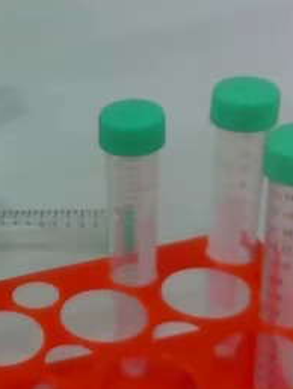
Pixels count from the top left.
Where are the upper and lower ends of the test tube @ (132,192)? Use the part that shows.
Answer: (131,100) and (133,285)
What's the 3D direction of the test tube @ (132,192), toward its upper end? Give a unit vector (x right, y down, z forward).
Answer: (0.00, -0.79, -0.61)
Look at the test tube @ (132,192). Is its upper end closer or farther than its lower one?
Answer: closer
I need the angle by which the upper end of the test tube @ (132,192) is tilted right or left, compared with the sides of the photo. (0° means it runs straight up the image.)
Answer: 1 degree left
